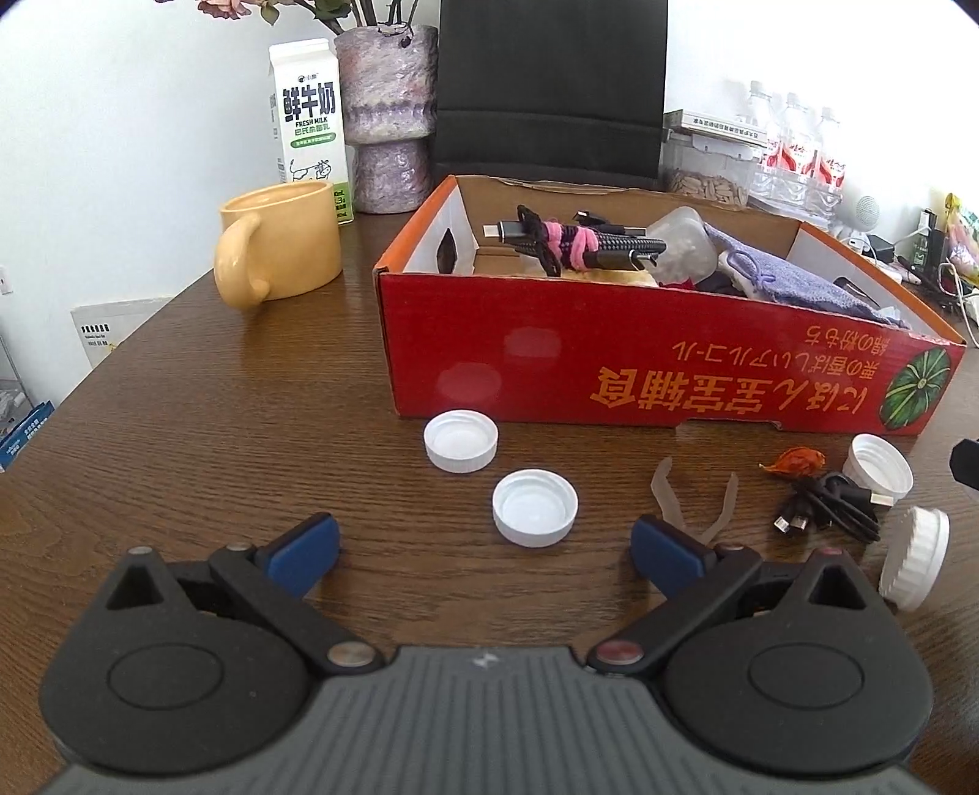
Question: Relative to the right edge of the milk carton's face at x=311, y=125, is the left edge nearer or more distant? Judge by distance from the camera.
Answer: nearer

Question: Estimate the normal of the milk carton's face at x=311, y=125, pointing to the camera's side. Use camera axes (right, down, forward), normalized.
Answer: x=0.53, y=0.50, z=-0.68

